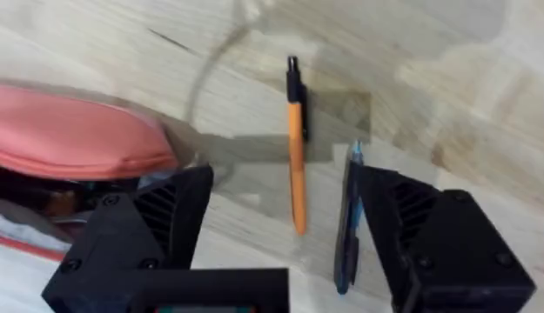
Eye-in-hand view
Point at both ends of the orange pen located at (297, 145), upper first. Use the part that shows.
(294, 56) and (299, 234)

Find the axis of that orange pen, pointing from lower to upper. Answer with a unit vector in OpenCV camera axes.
(-0.05, -0.94, -0.33)

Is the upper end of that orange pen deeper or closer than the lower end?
closer

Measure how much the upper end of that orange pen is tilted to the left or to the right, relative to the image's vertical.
to the left by 1 deg

